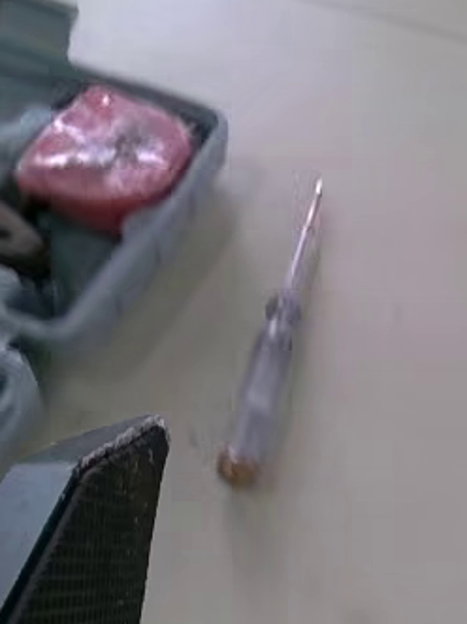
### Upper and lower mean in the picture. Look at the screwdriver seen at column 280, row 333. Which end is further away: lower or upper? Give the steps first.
Ends: upper column 325, row 179; lower column 236, row 486
Axis, lower to upper (right, down, forward): (0.27, -0.79, 0.55)
Result: The upper end

